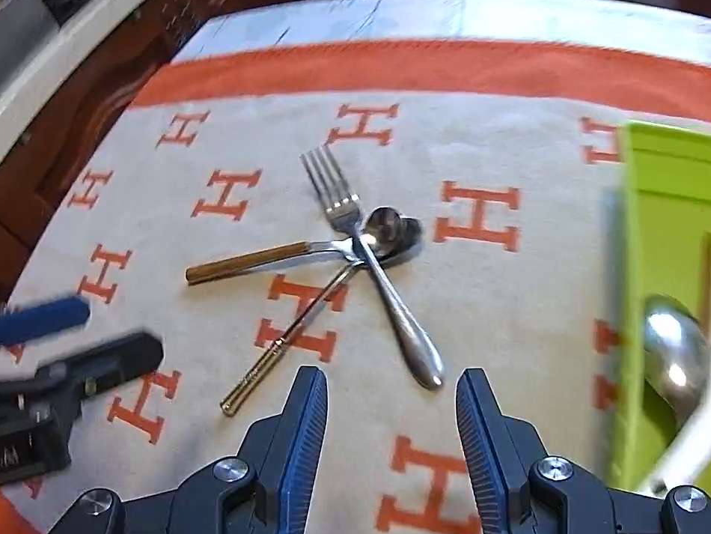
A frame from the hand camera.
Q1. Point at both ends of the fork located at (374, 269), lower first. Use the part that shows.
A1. (439, 388) and (309, 150)

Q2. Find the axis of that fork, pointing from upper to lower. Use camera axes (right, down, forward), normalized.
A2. [0.37, 0.72, -0.59]

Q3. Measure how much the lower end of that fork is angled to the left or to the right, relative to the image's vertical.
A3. 29 deg right

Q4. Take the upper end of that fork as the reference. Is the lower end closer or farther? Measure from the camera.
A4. closer

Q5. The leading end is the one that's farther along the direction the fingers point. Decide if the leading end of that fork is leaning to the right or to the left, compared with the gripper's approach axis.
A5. left

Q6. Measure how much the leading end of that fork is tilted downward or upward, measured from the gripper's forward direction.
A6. 38 deg up

